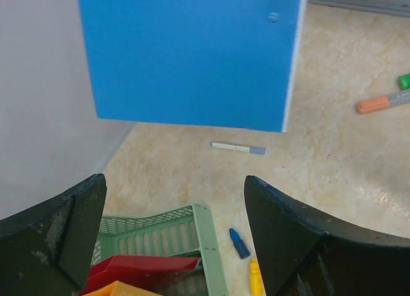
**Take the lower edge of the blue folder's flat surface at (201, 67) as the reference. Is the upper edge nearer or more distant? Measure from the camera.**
nearer

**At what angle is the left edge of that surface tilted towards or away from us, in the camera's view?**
9 degrees away from us

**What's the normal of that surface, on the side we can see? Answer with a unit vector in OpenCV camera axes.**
x=-0.14, y=0.44, z=-0.89

